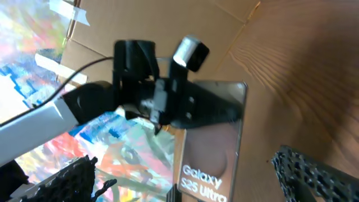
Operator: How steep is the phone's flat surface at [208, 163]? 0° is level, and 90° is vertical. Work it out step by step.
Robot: Normal (right, down, forward): (-0.54, -0.11, -0.84)
Up: (-0.87, -0.45, -0.20)
Result: 47 degrees
